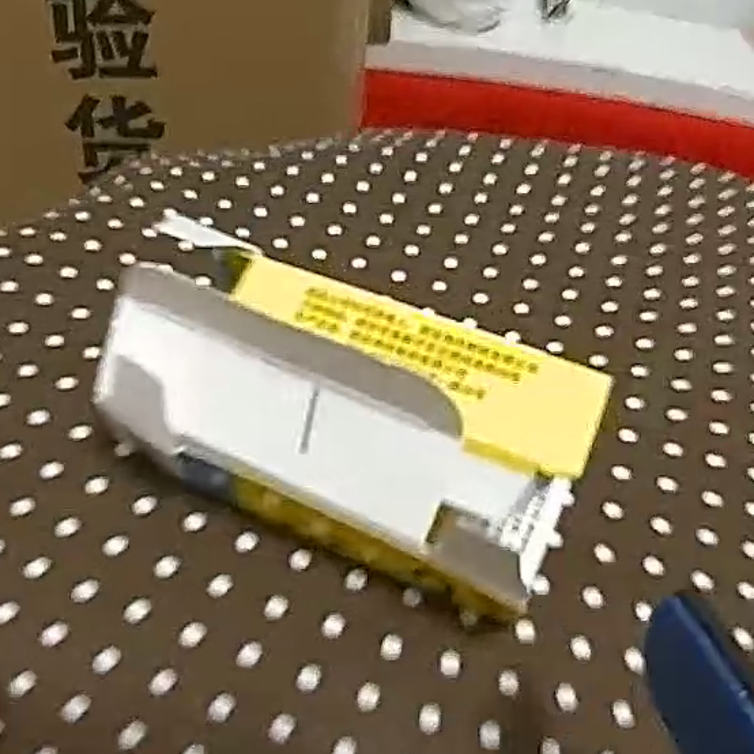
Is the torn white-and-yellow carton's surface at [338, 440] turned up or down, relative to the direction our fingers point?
up

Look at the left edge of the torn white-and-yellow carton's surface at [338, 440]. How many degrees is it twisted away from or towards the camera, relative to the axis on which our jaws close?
22 deg away from the camera

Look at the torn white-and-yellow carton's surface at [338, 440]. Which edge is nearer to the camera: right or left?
the right edge

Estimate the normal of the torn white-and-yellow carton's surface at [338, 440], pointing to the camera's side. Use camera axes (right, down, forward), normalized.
x=-0.28, y=0.02, z=-0.96

